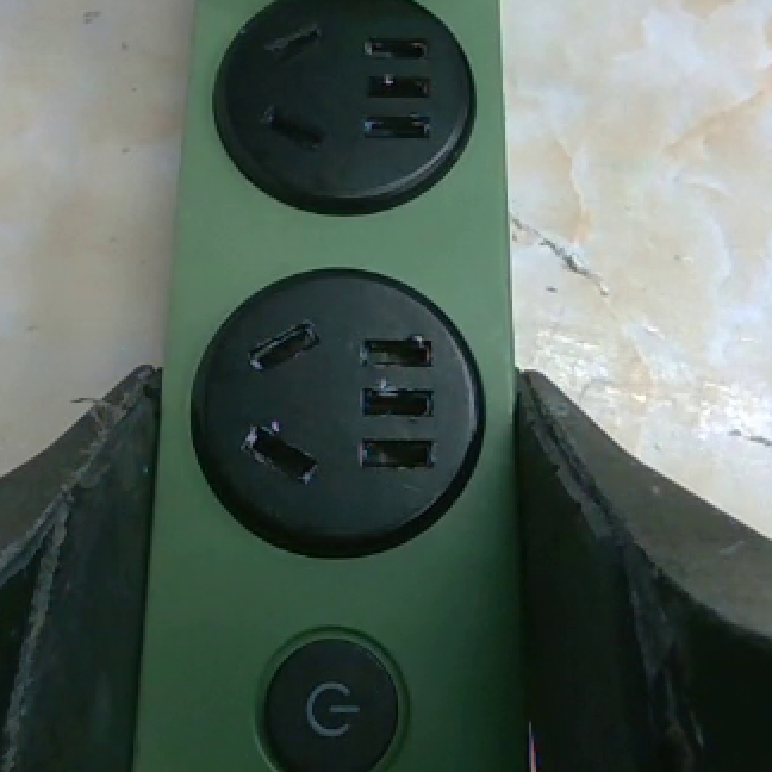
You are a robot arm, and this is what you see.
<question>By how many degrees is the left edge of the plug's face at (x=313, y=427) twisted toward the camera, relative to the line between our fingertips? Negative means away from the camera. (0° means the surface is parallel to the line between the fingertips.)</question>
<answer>0</answer>
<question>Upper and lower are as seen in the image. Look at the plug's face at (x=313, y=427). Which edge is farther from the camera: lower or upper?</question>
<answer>upper</answer>
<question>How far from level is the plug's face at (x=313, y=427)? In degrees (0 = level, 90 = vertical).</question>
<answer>5 deg</answer>
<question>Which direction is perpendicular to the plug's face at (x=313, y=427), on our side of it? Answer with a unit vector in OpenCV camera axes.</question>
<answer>[0.04, -0.30, -0.95]</answer>
